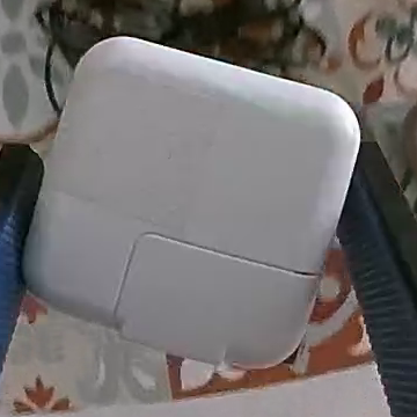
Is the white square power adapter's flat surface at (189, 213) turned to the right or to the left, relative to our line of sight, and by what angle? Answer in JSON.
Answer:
{"direction": "left", "degrees": 2}
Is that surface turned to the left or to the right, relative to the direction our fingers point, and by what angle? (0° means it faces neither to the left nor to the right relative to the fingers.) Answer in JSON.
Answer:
{"direction": "left", "degrees": 3}
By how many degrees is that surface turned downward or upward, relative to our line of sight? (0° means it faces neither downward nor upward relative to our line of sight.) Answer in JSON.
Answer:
{"direction": "down", "degrees": 3}
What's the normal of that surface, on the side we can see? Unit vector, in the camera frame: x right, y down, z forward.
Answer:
[0.00, 0.04, -1.00]
